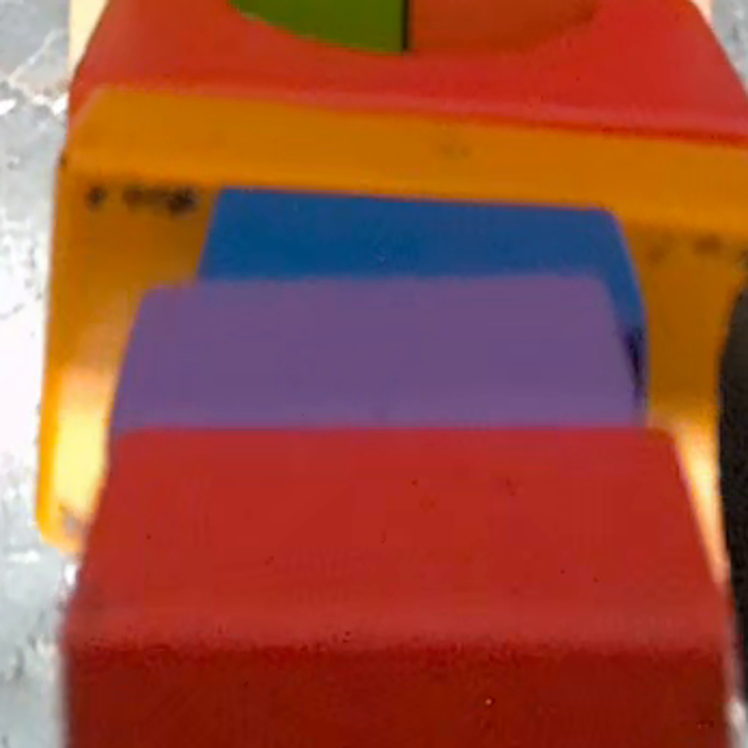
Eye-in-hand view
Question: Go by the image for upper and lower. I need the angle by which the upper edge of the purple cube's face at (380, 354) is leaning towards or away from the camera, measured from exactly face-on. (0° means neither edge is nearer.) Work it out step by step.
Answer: Normal (right, down, forward): [-0.01, -0.82, -0.57]
Result: 56 deg away from the camera.

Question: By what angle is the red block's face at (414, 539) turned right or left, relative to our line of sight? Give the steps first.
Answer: Normal (right, down, forward): [-0.02, -0.81, -0.58]
Result: 1 deg left.

